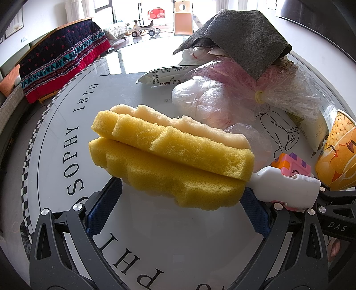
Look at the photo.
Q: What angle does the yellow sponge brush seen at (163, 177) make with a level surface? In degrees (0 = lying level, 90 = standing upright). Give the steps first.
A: Ends: right (241, 199); left (88, 145)
Axis, left to right (right, down, forward): x=0.95, y=0.28, z=-0.17
Up: x=-0.01, y=-0.55, z=-0.84
Result: 1°
